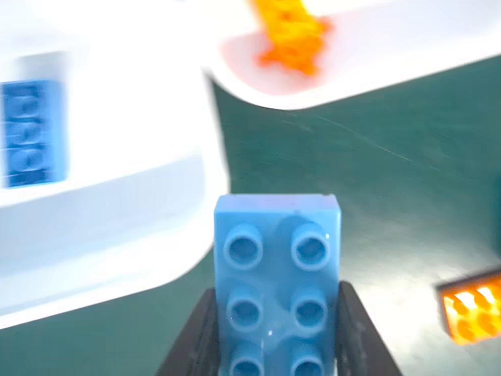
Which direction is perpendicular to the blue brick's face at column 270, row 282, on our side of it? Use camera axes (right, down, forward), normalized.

[-0.08, 0.36, -0.93]

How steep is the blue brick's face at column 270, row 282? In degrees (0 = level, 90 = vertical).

10 deg

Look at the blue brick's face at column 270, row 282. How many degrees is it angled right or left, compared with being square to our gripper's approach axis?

left by 1 deg

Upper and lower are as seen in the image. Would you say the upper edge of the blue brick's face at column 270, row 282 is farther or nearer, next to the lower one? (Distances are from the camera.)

nearer

